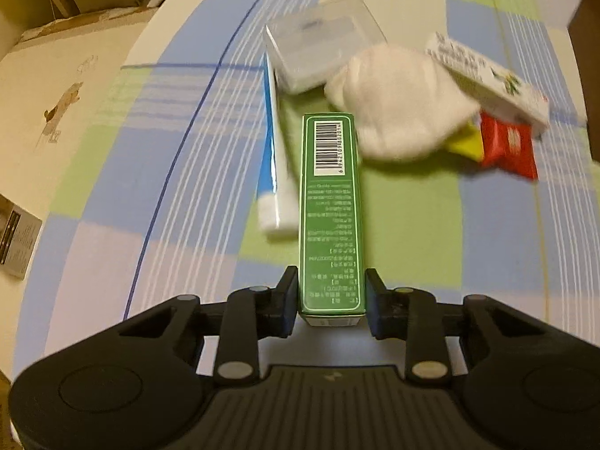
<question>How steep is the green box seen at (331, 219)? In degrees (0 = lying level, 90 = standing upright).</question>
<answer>9 degrees.</answer>
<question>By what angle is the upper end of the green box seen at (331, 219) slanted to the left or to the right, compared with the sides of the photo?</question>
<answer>Left by 2 degrees.</answer>
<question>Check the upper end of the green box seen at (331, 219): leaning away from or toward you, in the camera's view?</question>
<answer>Away.</answer>
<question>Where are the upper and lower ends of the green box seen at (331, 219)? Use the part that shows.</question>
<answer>(327, 113) and (335, 326)</answer>
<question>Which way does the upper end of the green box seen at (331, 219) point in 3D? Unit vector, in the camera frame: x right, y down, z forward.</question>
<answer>x=0.02, y=-0.88, z=0.47</answer>
